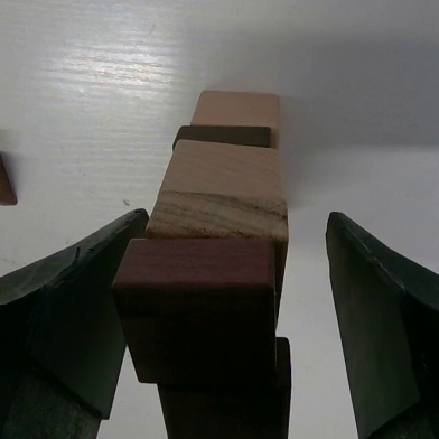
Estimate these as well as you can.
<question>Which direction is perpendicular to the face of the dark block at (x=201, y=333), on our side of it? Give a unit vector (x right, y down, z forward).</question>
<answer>[-0.10, 0.59, -0.80]</answer>
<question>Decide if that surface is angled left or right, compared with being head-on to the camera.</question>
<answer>left</answer>
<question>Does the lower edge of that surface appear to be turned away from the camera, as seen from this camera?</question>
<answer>yep</answer>
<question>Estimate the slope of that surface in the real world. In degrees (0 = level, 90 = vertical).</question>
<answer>2°</answer>
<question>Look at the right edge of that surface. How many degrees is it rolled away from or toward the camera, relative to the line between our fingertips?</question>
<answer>toward by 2°</answer>
